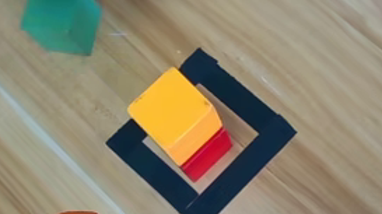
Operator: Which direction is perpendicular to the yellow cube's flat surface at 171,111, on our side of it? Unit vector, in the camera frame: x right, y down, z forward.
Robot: [-0.19, -0.36, -0.91]
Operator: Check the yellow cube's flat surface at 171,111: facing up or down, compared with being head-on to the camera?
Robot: up
